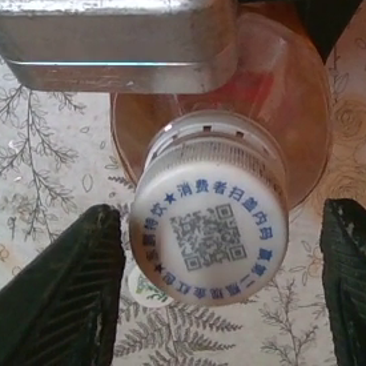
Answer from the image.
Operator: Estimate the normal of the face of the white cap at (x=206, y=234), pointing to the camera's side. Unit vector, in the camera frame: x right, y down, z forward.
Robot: [-0.10, 0.47, -0.88]
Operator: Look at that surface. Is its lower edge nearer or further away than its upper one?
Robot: Further away.
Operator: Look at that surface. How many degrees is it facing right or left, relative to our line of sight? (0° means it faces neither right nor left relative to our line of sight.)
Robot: Left by 4 degrees.
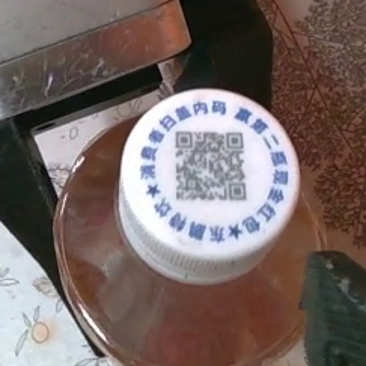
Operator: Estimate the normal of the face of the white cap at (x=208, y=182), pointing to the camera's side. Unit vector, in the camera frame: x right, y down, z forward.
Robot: [0.08, -0.24, -0.97]
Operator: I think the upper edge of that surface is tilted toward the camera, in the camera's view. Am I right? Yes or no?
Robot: No.
